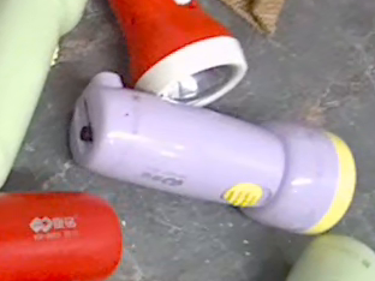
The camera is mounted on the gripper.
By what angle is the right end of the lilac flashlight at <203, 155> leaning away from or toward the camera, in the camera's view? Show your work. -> Ends: right <352, 193>; left <71, 121>
Axis, left to right (right, down, forward): x=0.82, y=0.21, z=0.54
Result: away from the camera by 35 degrees
